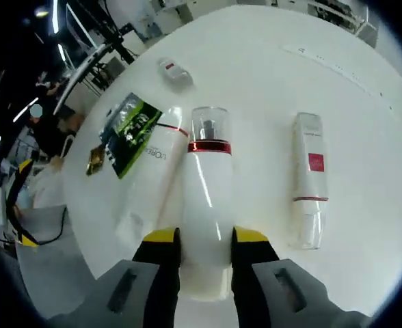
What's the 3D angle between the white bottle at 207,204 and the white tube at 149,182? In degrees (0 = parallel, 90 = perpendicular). 26°
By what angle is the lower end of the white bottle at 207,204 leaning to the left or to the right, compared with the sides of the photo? 1° left
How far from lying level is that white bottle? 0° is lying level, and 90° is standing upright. 1°
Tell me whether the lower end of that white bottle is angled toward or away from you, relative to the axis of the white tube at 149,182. Toward
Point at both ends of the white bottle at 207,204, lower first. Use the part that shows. 205,300 and 209,107
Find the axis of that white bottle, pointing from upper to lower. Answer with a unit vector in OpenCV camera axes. (-0.04, 0.95, -0.31)
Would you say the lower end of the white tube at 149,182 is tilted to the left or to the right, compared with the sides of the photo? Left
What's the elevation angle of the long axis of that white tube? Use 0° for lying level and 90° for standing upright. 8°
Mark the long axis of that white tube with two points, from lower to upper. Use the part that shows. 127,257 and 181,109
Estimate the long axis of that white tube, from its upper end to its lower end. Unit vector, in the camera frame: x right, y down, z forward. (-0.39, 0.92, -0.03)
